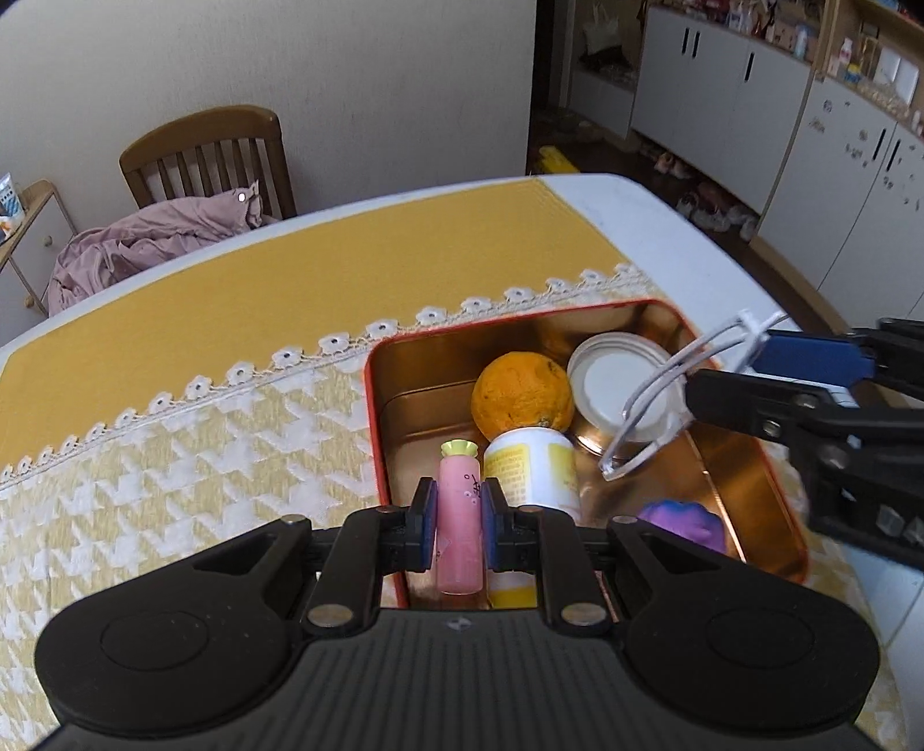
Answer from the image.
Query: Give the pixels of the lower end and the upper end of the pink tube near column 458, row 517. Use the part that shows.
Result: column 462, row 594 and column 455, row 440
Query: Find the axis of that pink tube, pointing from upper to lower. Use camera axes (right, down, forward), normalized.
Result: (0.05, 0.74, -0.67)
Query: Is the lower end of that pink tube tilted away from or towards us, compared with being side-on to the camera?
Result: towards
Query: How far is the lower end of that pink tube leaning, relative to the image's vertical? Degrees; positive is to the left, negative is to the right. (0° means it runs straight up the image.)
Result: -3
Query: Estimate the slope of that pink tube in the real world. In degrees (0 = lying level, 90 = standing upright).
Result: 5°
